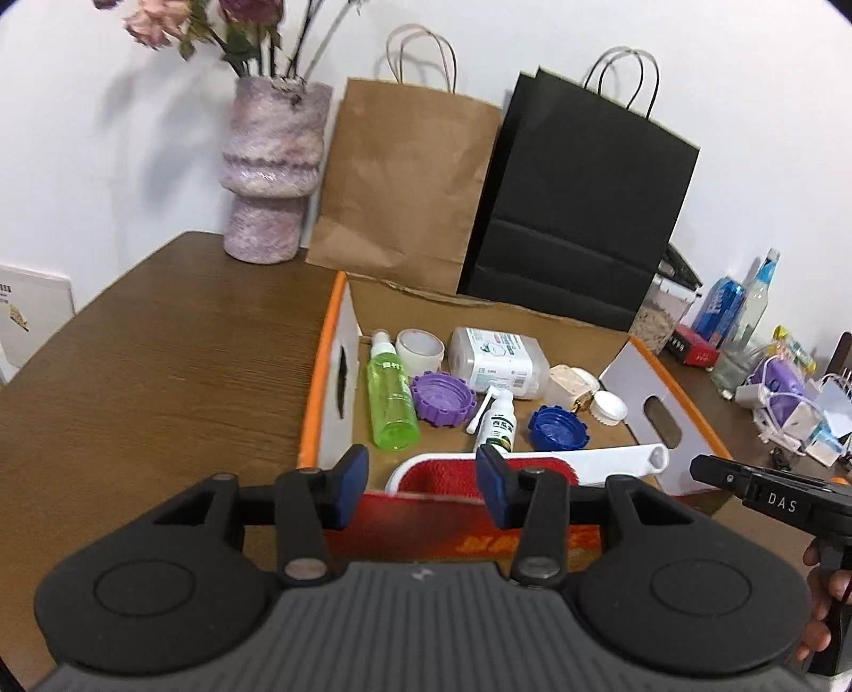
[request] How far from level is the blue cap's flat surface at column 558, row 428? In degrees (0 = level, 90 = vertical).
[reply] 6 degrees
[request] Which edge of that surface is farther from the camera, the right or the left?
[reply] right
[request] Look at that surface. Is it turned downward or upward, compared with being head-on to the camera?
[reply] up
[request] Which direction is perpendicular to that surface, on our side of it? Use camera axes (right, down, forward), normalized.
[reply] x=0.23, y=-0.77, z=-0.60
